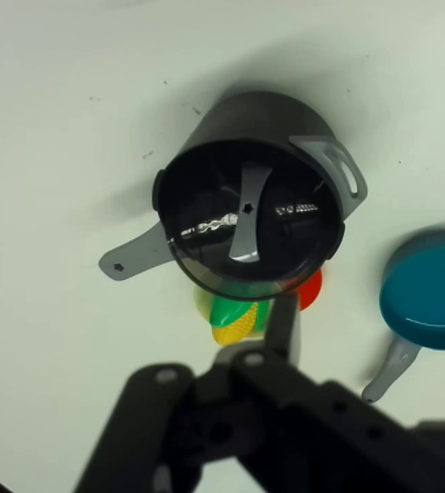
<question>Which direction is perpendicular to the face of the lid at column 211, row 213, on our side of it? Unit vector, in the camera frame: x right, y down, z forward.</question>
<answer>[-0.21, 0.50, -0.84]</answer>
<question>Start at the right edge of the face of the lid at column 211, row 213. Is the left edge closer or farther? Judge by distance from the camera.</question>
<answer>farther</answer>
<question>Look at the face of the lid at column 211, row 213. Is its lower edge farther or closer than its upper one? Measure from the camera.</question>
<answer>farther</answer>
